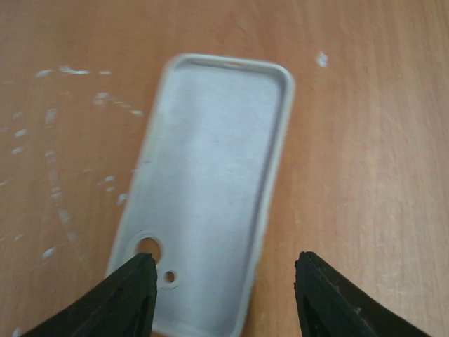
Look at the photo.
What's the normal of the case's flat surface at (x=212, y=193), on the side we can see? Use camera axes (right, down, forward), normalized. (-0.16, -0.20, -0.97)
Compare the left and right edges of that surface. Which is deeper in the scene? the left edge
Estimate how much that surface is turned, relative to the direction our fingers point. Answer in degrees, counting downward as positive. -36
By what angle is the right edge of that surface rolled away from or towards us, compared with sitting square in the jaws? towards us by 9 deg
